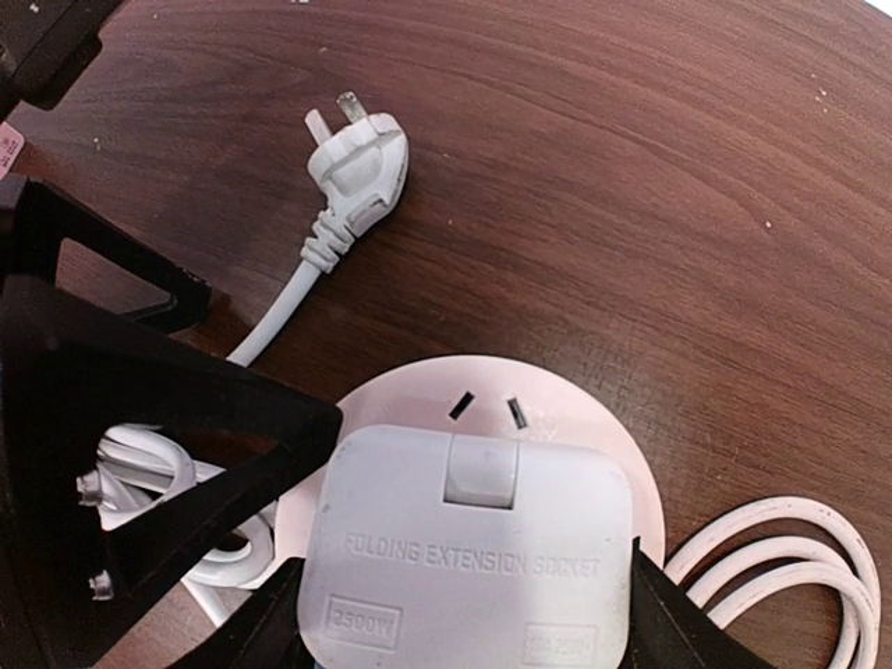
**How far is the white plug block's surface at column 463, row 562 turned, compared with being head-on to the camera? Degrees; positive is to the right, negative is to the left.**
0

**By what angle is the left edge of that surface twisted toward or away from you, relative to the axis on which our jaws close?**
toward me by 1°

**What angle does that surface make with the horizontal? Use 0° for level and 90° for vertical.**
21°

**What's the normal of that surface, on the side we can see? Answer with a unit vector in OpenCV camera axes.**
x=-0.02, y=-0.57, z=-0.82

